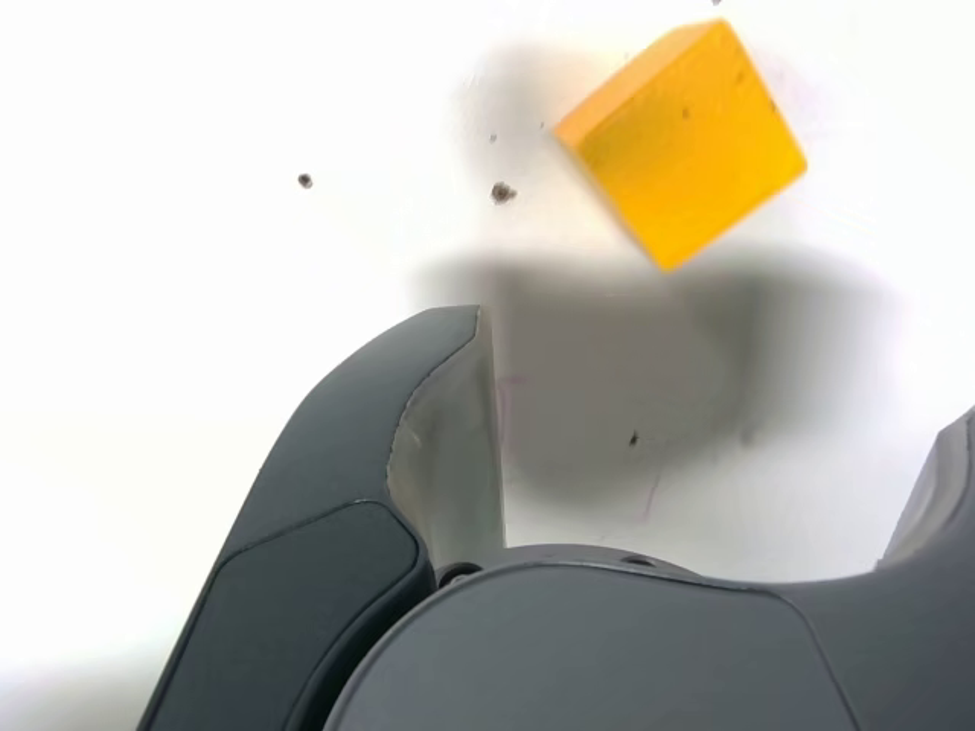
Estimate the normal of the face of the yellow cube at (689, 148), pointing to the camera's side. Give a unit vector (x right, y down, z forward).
x=0.03, y=0.45, z=-0.89

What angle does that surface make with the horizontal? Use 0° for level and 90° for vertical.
0°

